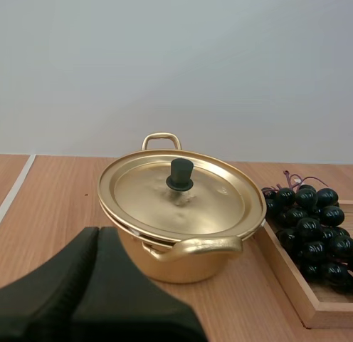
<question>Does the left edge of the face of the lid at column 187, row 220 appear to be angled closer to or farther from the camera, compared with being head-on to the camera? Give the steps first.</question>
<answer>Normal (right, down, forward): x=0.13, y=-0.87, z=-0.48
Result: Closer to the camera.</answer>
